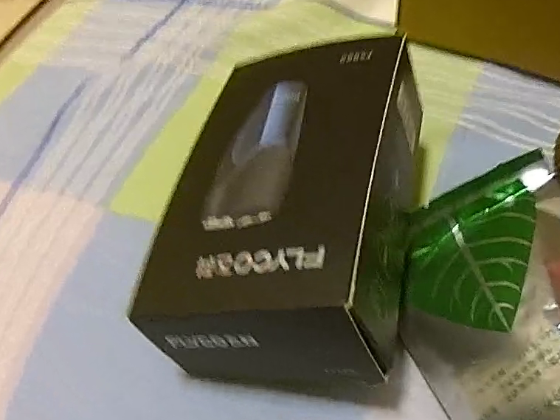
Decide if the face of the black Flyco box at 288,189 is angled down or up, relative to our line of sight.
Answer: Up.
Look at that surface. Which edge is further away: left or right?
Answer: Left.
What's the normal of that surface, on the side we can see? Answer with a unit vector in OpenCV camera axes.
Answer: x=-0.41, y=-0.62, z=-0.67
